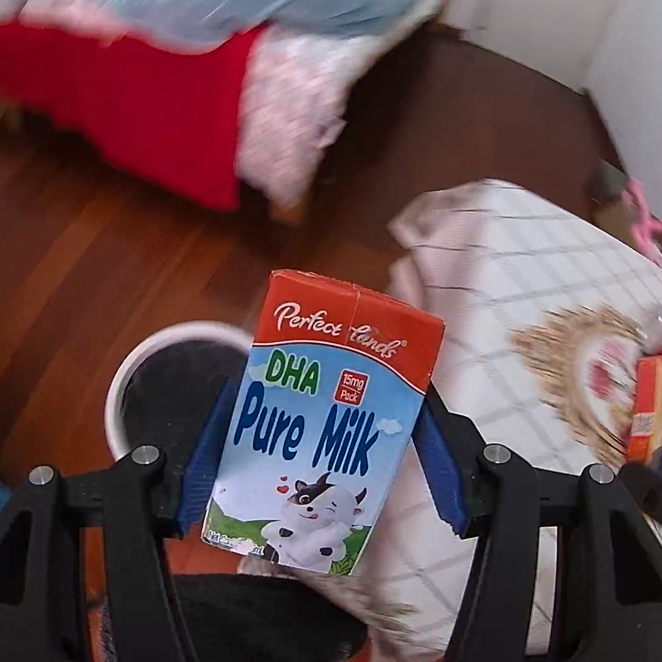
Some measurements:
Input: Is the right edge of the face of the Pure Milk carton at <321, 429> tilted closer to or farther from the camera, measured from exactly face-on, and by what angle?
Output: 2 deg farther.
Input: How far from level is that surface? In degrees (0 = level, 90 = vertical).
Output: 23 deg.
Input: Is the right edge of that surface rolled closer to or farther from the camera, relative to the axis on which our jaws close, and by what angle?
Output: 1 deg farther.
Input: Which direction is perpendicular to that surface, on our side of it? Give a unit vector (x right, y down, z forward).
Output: (0.06, -0.03, -1.00)
